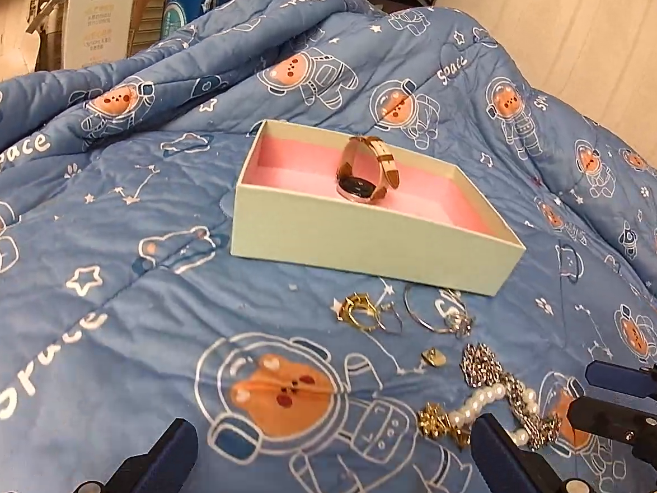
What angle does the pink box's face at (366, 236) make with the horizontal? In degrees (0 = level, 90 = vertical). 88 degrees
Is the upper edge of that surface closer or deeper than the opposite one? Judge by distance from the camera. closer
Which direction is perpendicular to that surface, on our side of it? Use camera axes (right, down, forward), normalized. x=0.06, y=0.58, z=-0.81
